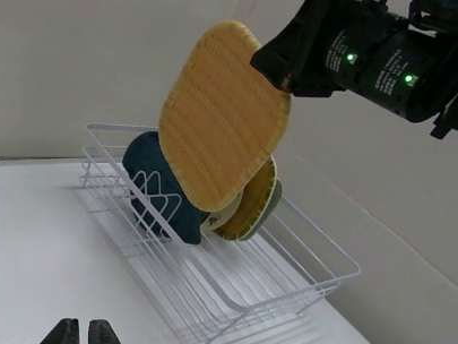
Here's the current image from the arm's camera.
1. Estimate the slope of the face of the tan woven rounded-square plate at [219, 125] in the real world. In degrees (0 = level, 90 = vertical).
86 degrees.
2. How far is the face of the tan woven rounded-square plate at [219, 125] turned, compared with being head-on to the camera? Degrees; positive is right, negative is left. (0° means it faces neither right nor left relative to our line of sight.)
-36
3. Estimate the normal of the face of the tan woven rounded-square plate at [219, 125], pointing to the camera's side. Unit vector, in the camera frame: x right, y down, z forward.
[-0.56, -0.04, -0.82]
